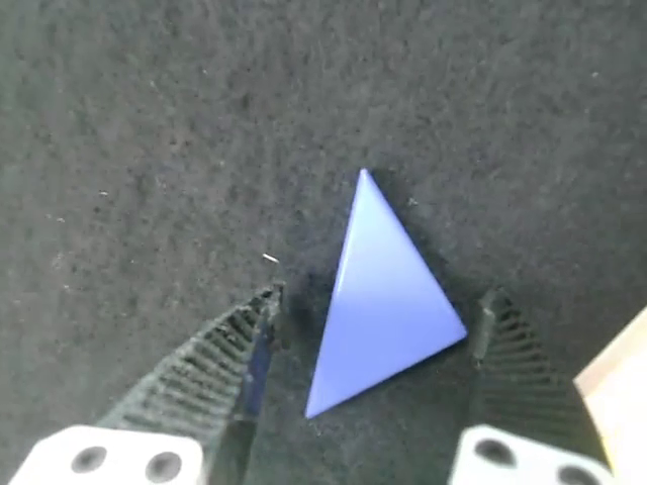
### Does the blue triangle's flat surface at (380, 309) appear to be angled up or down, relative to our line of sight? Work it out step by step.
Normal (right, down, forward): x=-0.14, y=0.10, z=-0.99
Result: Down.

